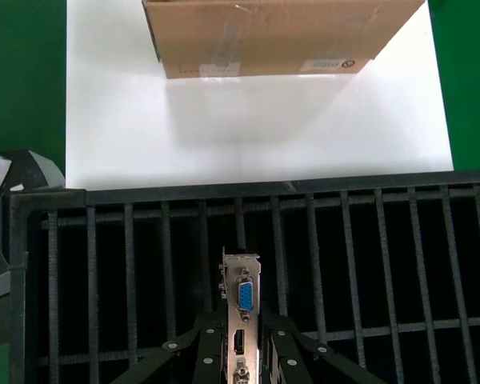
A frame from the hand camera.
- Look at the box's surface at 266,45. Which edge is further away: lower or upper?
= The lower edge
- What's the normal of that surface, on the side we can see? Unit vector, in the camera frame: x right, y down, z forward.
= [0.06, 0.99, -0.11]
